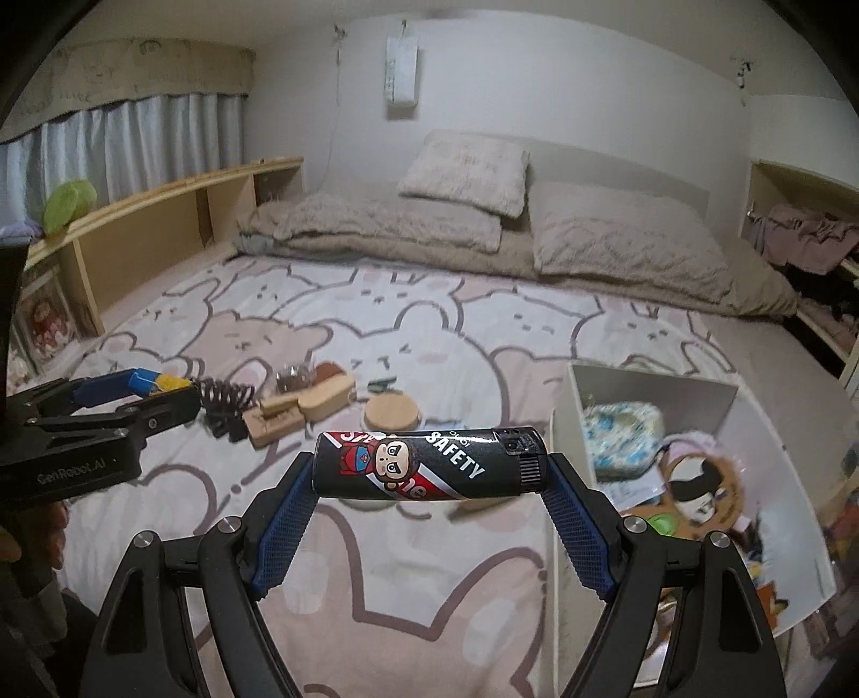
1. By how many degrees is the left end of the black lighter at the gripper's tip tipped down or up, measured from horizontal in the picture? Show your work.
Ends: left (313, 466); right (546, 460)
Result: down by 2 deg
